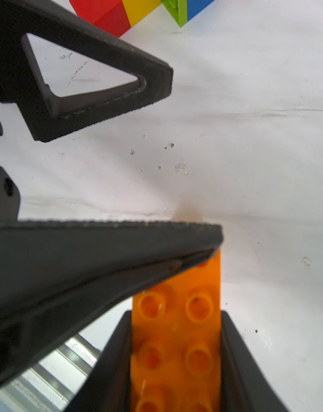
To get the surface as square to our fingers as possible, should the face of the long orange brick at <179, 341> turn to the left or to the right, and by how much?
turn it right by 1°
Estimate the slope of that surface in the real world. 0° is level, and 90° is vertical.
9°
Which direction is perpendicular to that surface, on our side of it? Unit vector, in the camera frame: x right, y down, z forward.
[-0.08, -0.18, -0.98]
